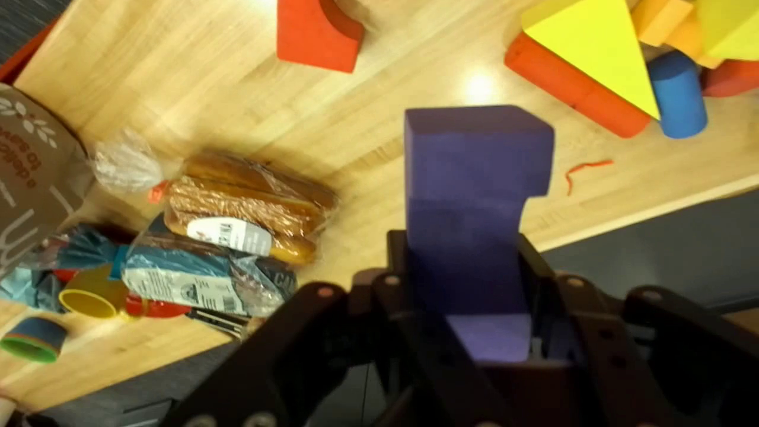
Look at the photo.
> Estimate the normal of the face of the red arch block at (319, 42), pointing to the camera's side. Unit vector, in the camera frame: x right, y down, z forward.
(-0.15, 0.80, -0.58)
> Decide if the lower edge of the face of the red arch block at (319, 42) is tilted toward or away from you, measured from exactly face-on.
Away.
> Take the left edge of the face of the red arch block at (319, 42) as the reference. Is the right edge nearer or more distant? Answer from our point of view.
Nearer.
